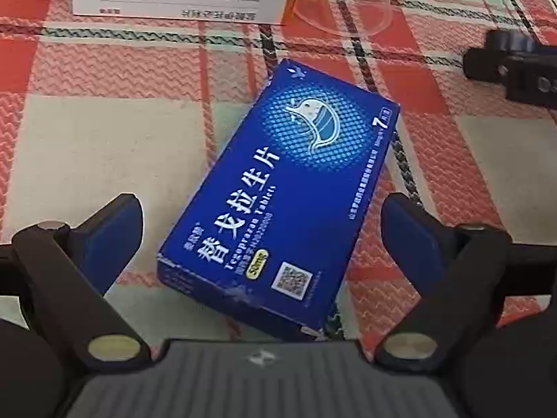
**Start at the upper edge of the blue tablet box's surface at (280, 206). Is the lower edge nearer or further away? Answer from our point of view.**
Nearer

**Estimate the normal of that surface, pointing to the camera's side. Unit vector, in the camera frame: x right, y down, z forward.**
(0.21, -0.51, -0.84)

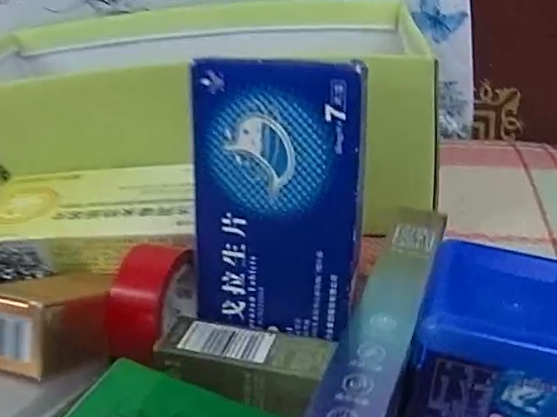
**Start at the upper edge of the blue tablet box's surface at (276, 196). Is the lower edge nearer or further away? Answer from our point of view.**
Further away

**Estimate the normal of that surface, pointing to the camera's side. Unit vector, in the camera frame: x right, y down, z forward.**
(-0.28, 0.26, -0.92)

